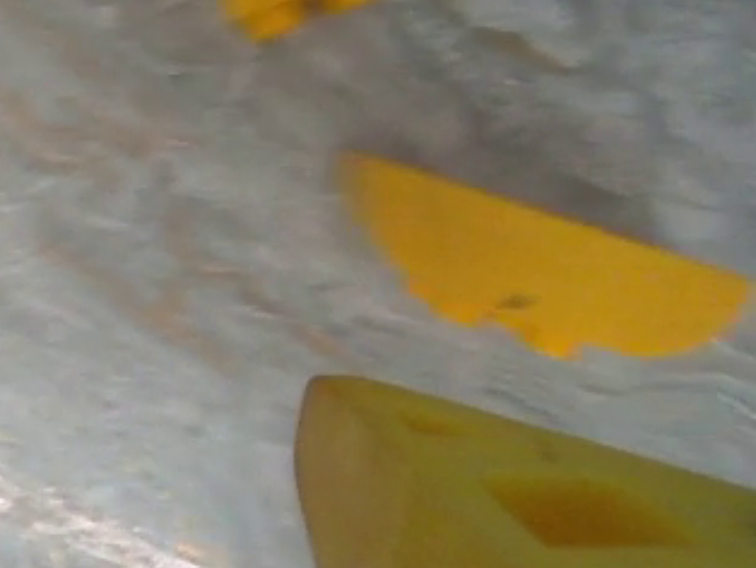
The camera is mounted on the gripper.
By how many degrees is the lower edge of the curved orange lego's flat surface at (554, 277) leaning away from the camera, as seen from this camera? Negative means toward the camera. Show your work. Normal (right, down, forward): (0.18, 0.23, -0.96)
Result: 13
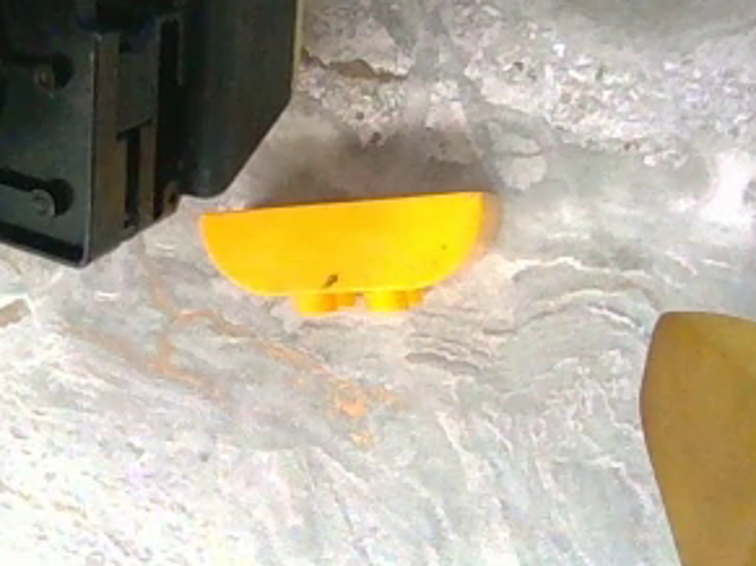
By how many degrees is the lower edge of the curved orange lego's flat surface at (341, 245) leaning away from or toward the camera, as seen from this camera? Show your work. Normal (right, down, forward): (-0.23, 0.12, -0.97)
Result: 5 deg away
